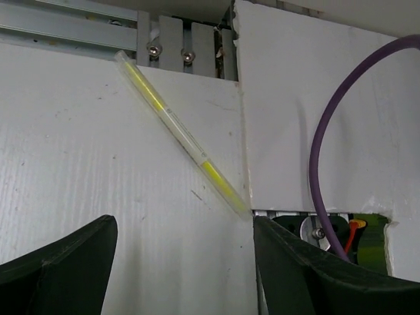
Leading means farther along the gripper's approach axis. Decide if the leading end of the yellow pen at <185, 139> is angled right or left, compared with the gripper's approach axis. Left.
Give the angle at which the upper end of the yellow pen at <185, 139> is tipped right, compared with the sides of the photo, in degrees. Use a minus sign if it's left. -39
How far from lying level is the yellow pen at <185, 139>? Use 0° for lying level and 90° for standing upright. 0°.
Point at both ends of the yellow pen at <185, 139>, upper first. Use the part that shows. <116, 53> and <248, 218>
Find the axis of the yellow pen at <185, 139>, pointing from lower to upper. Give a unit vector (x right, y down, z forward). (-0.62, -0.78, 0.04)
